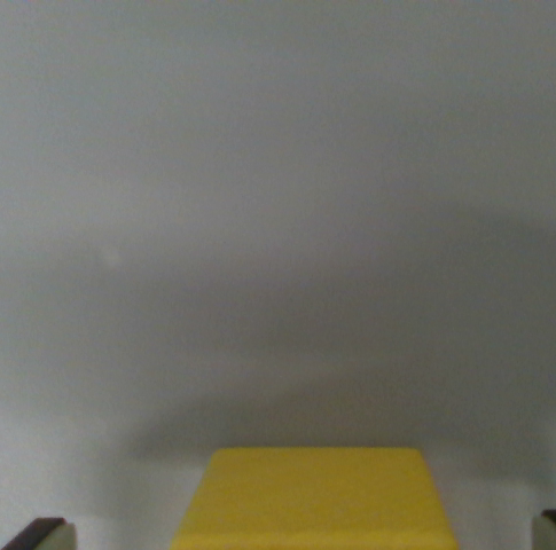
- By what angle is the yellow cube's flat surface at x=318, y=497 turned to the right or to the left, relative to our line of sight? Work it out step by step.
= Normal (right, down, forward): (0.00, -1.00, -0.07)
Result: 1° right
